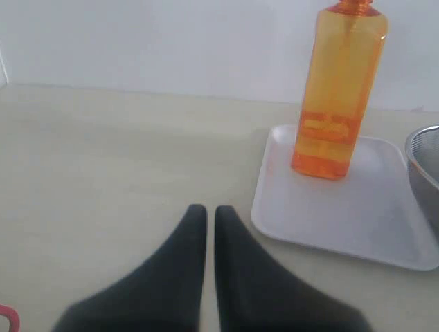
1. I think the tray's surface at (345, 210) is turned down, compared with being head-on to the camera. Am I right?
No
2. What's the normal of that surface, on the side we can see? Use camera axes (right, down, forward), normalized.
x=0.05, y=-0.82, z=-0.57
